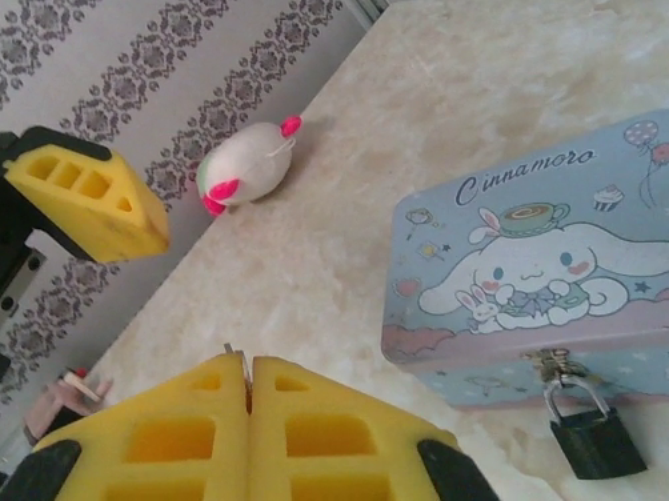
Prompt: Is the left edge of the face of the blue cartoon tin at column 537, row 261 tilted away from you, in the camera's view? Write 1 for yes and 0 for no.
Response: 1

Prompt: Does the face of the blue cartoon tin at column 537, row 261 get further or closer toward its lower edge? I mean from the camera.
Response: Closer.

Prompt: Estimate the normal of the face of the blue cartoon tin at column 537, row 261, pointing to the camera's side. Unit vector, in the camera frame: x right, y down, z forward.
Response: x=-0.59, y=-0.53, z=-0.61

